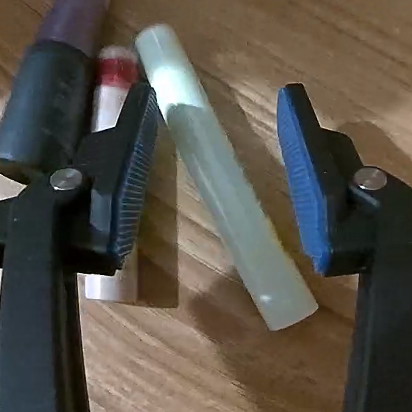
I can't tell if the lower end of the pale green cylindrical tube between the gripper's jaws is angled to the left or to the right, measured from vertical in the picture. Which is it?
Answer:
Right
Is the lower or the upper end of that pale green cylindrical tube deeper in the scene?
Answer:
The upper end
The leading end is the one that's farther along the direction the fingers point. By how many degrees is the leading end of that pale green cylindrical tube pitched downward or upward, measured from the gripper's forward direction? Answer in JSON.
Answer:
{"direction": "up", "degrees": 36}
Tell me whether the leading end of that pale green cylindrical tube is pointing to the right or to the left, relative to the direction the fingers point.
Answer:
Left
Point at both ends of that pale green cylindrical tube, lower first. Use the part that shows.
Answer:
<293, 323> and <150, 27>
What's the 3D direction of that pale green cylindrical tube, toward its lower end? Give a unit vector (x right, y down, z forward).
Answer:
(0.40, 0.90, -0.17)
